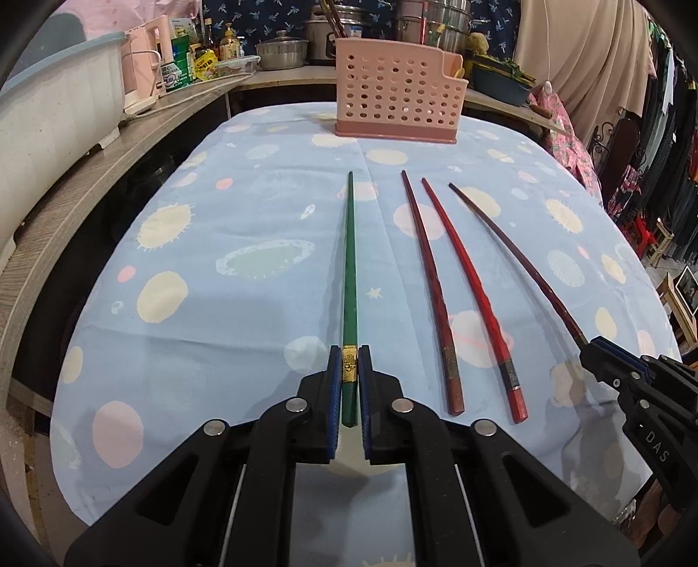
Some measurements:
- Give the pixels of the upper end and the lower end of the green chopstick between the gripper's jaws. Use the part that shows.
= x=350, y=171 and x=349, y=428
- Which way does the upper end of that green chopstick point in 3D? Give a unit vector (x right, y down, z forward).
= [0.00, -0.73, 0.69]
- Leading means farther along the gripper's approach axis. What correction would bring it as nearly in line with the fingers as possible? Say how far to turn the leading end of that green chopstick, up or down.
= turn it 31° down
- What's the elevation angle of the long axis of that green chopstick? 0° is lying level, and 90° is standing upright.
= 6°
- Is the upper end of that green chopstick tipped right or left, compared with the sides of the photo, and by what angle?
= 0°
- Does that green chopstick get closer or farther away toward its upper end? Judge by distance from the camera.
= farther away
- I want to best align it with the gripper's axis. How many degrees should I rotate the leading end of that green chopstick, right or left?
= 0°
